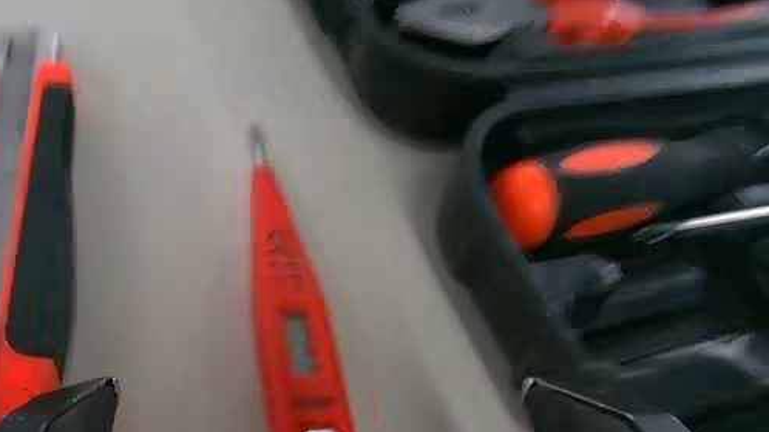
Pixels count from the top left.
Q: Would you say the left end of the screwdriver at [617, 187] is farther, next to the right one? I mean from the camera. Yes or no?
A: no
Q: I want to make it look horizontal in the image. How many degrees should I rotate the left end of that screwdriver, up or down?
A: turn it 13 degrees up
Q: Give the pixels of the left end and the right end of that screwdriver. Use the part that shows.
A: [495, 215] and [766, 153]
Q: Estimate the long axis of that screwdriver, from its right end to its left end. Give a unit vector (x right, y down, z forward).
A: [-0.85, 0.17, -0.49]
